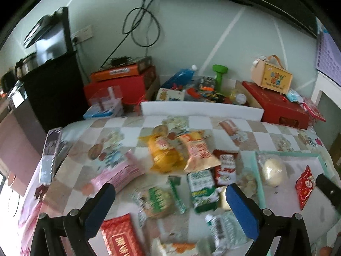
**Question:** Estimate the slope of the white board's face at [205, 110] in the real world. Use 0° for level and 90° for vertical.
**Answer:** 74°

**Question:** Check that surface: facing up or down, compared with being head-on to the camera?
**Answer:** down

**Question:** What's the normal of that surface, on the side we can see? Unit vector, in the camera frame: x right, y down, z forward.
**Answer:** (-0.10, 0.39, -0.92)

